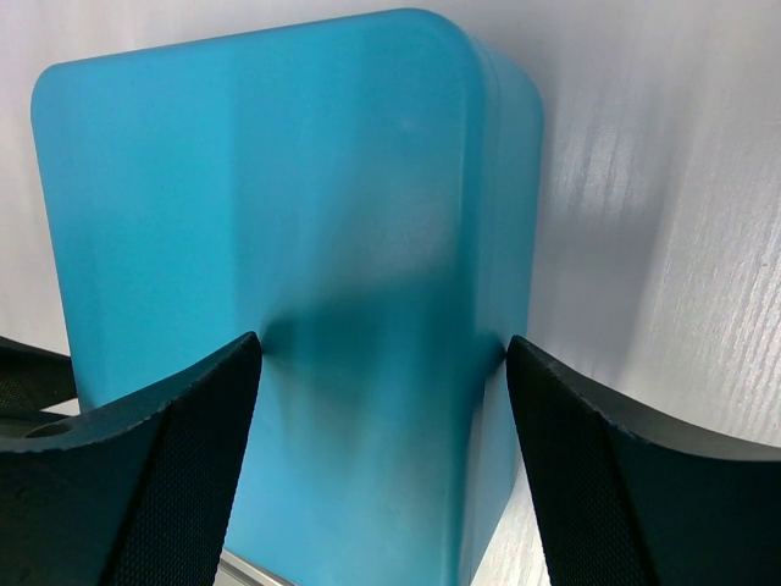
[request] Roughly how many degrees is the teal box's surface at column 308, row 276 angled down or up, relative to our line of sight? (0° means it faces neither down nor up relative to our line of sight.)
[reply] 12° down.
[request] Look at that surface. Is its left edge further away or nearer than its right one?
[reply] Further away.
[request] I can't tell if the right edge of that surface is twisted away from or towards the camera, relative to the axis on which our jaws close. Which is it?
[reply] Towards.
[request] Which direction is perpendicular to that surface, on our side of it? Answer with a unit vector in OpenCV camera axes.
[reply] (-0.49, 0.18, -0.85)
